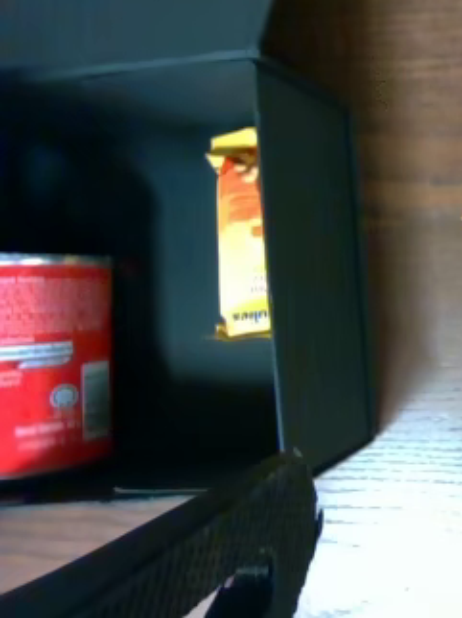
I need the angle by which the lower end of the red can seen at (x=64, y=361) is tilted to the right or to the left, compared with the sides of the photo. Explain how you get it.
Ends: lower (x=64, y=470); upper (x=64, y=255)
Result: 0 degrees
